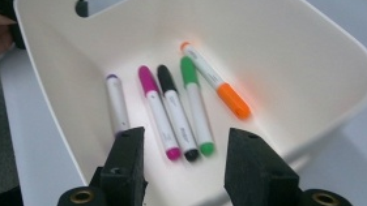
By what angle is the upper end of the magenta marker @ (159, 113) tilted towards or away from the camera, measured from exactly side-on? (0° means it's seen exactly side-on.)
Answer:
away from the camera by 36 degrees
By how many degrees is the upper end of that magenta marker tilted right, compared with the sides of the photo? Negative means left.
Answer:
-20
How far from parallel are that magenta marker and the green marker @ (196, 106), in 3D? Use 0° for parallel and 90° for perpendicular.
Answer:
9 degrees
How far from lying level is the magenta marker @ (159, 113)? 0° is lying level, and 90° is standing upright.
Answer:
1 degree
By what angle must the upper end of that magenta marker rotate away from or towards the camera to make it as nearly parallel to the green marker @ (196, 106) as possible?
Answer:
turn it towards the camera by 3 degrees
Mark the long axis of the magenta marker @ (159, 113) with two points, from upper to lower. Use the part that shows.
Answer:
(141, 66) and (175, 159)
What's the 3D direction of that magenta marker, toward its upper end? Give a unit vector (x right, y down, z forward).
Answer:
x=-0.33, y=-0.75, z=0.57
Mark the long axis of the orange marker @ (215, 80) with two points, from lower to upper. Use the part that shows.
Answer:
(246, 117) and (183, 43)
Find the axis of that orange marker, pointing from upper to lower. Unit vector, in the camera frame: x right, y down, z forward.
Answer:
x=0.50, y=0.69, z=-0.53
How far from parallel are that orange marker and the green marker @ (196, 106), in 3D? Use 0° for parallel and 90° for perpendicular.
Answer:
20 degrees
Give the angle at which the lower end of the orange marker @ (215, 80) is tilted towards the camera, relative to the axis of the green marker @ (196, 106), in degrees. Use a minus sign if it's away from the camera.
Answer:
-4
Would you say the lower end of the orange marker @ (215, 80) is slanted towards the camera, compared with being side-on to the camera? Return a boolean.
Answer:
true
